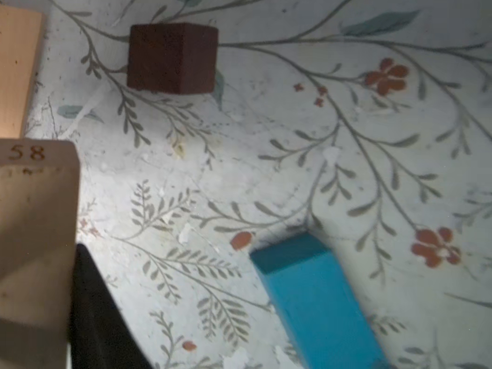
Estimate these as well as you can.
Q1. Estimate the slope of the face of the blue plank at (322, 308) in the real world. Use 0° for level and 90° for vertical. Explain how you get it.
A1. Normal (right, down, forward): [0.40, 0.34, -0.85]
Up: [0.39, 0.34, -0.86]
Result: 0°

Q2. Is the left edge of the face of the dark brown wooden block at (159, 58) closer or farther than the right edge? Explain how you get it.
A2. Normal (right, down, forward): [-0.37, 0.22, -0.90]
Result: farther

